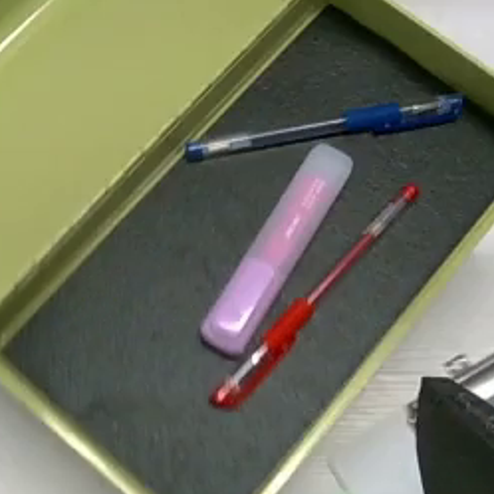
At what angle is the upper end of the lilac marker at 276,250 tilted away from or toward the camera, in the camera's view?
away from the camera by 24 degrees
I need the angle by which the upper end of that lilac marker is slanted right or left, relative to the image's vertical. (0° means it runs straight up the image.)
right by 31 degrees
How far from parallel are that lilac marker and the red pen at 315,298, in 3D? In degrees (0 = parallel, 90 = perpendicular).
11 degrees
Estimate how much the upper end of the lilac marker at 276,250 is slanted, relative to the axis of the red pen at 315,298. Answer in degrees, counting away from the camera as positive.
4
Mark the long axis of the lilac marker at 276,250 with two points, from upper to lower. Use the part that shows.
337,149 and 216,349
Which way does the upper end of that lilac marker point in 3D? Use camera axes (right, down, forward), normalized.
[0.49, -0.78, 0.39]
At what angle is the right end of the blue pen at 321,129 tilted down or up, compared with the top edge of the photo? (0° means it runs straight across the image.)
up by 9 degrees
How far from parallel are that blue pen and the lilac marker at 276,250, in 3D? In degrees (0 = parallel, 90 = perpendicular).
51 degrees
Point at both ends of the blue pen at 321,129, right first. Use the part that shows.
464,106 and 184,152
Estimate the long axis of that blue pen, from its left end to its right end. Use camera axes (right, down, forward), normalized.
[0.99, -0.16, 0.05]
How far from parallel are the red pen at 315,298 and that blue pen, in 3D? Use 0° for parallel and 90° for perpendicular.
40 degrees
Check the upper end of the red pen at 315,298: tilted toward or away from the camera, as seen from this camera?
away from the camera
